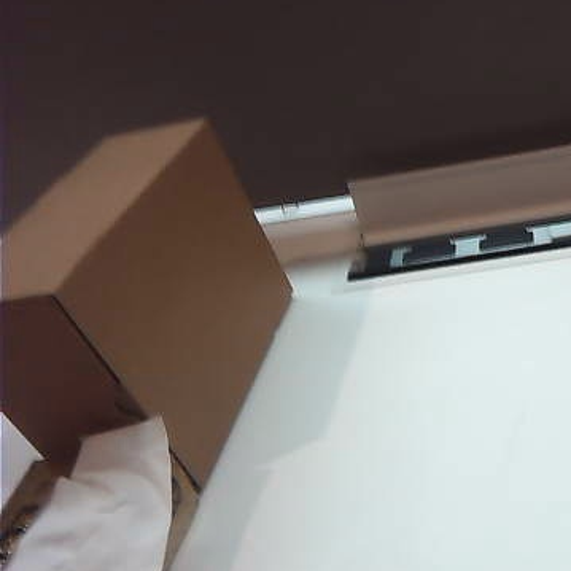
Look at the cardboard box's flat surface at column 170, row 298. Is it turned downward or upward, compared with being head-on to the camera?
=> Upward.
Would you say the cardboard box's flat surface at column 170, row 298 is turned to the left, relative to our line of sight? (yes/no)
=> No.
